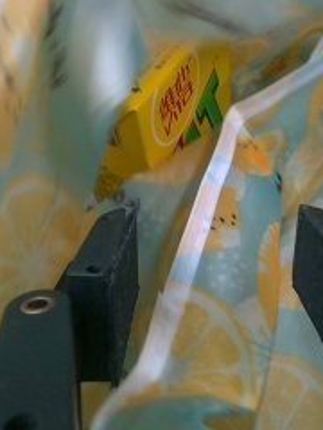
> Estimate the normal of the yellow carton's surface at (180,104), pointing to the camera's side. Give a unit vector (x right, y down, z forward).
[0.83, 0.35, -0.43]
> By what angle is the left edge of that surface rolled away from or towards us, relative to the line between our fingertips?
Towards us by 58 deg.
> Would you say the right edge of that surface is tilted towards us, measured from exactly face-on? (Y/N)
N
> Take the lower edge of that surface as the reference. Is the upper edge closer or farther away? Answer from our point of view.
Closer.
